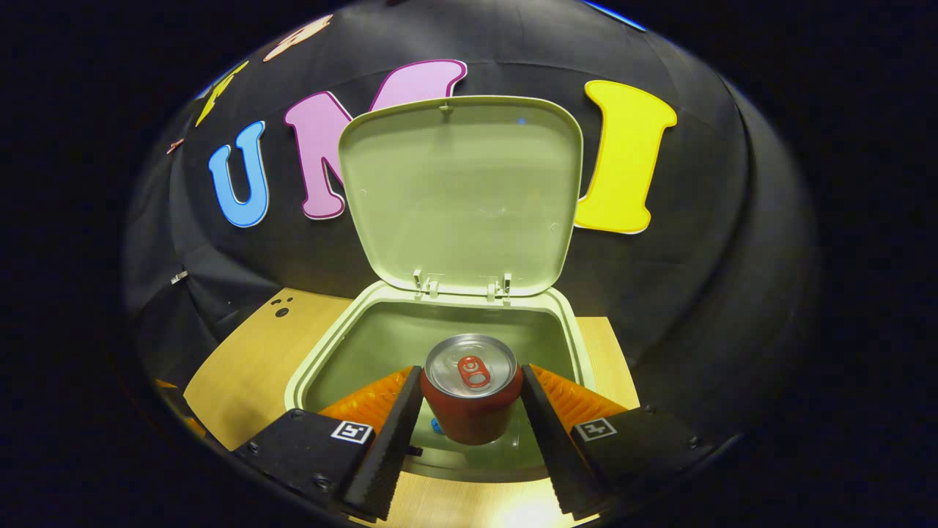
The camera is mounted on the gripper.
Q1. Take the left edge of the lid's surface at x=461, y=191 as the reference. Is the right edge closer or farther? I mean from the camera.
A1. closer

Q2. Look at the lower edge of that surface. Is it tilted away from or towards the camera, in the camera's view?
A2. away

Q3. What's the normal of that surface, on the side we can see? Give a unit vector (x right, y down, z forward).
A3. x=-0.15, y=0.59, z=-0.79

